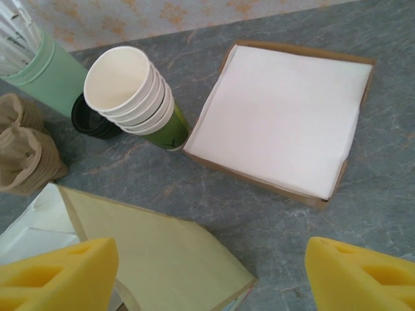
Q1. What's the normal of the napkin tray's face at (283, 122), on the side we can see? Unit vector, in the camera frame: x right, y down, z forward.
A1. [-0.28, -0.33, -0.90]

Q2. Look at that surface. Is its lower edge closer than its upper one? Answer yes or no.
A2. Yes.

